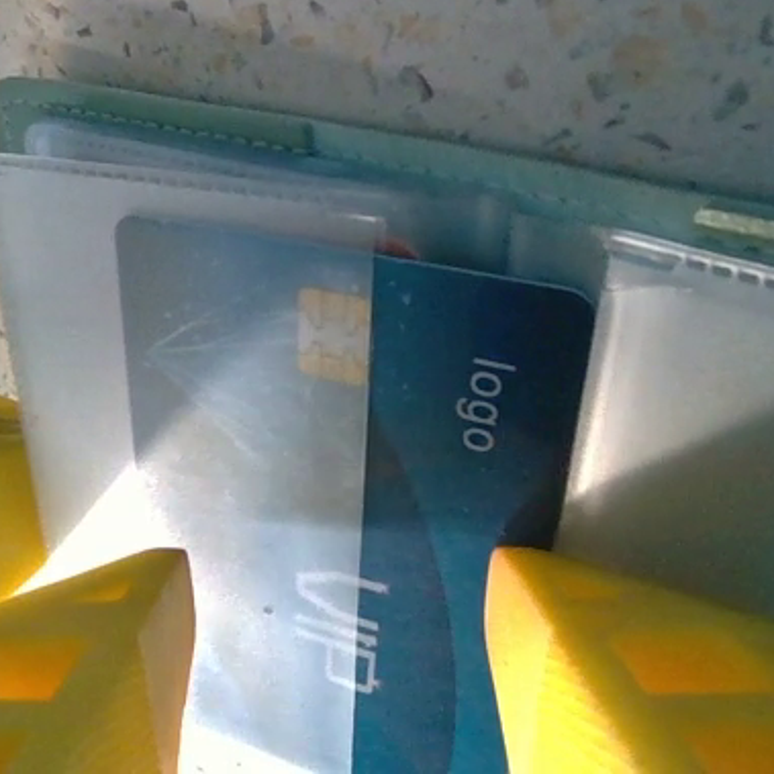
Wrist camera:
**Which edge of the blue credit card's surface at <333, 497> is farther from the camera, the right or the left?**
Left.

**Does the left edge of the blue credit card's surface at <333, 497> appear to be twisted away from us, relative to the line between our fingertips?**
Yes.

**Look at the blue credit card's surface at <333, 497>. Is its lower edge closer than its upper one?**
No.

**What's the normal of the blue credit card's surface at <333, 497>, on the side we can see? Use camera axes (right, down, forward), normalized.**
[-0.41, 0.43, -0.80]

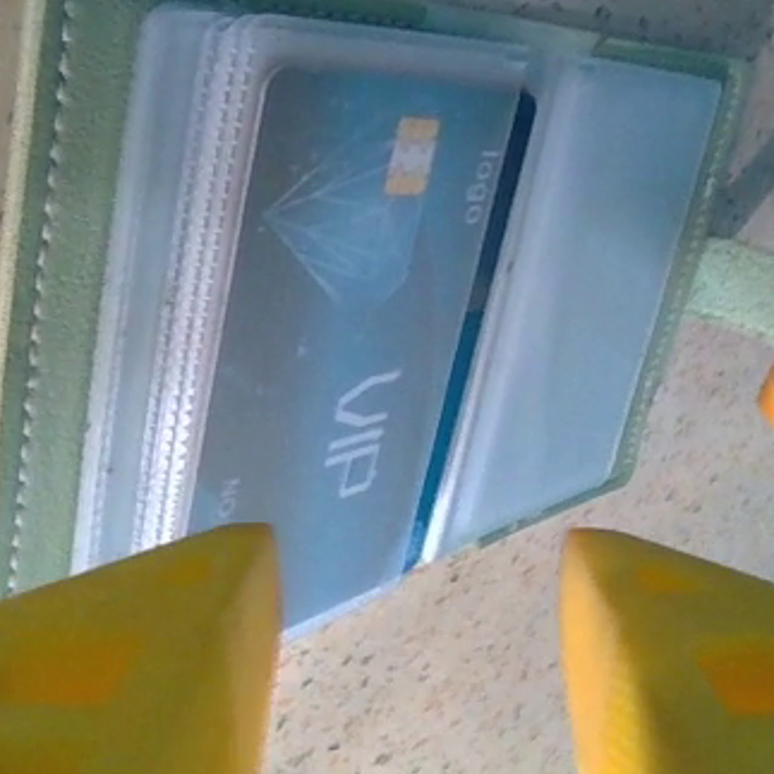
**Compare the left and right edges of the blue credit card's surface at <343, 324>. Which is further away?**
Right.

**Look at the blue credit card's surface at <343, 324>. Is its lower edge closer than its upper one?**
No.

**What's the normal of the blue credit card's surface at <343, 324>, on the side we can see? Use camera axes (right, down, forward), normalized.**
[0.69, 0.44, -0.58]

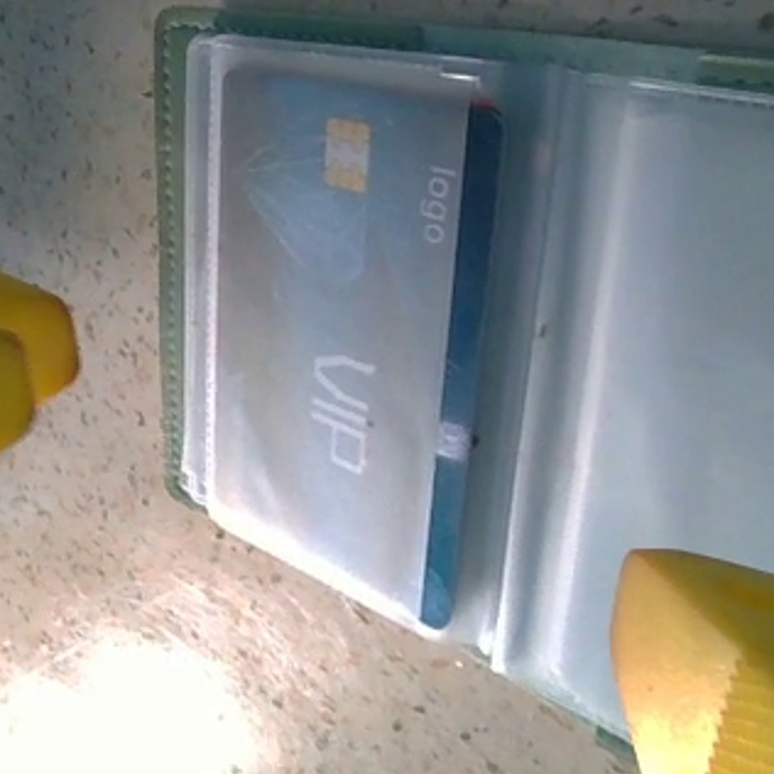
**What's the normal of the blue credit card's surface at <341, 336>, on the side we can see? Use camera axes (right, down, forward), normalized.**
[-0.57, 0.31, -0.76]

